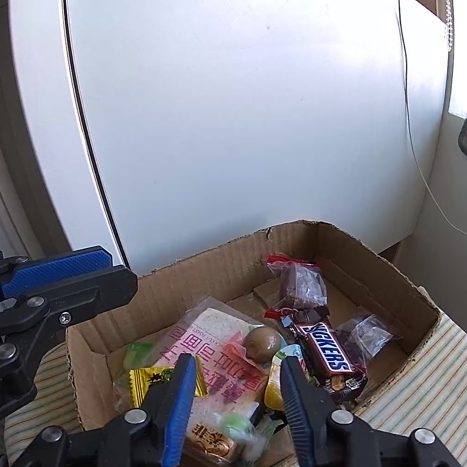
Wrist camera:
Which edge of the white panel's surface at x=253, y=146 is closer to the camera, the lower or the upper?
upper
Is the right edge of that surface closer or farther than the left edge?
farther
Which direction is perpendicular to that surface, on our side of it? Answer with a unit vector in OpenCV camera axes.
[0.51, 0.44, -0.74]
